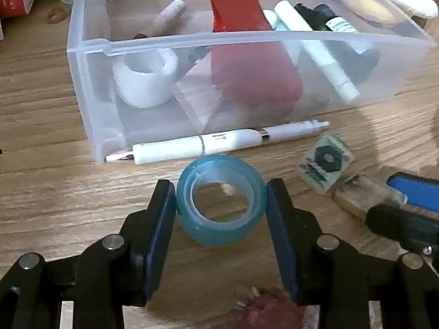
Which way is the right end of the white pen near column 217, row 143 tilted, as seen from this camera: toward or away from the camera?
away
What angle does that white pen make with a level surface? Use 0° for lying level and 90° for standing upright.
0 degrees
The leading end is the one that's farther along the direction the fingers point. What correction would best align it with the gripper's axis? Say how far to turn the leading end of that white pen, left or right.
turn it 70 degrees left
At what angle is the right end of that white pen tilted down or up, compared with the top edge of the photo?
9 degrees up
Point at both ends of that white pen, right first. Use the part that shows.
column 329, row 124 and column 105, row 158
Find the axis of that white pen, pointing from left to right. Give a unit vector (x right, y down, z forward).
(0.94, -0.17, 0.31)
